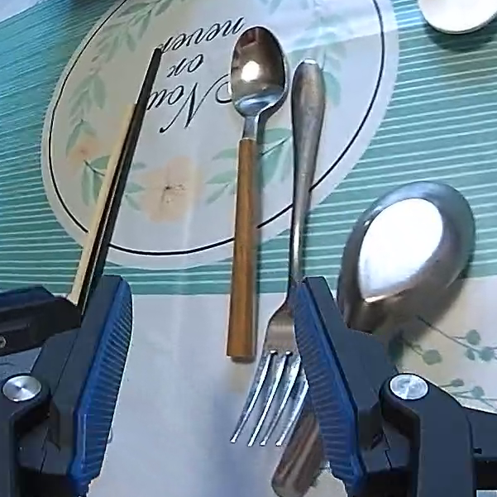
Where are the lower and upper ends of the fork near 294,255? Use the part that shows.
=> 265,448 and 312,60
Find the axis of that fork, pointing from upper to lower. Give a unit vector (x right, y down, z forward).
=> x=-0.14, y=0.96, z=-0.25
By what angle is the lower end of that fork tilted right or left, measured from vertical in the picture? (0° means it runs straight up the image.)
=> Left by 7 deg
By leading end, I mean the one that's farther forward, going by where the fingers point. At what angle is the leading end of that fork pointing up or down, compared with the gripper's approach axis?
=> Up by 52 deg
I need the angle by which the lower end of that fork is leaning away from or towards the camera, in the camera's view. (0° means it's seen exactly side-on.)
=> Towards the camera by 16 deg
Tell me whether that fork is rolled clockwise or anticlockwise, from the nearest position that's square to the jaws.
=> Clockwise
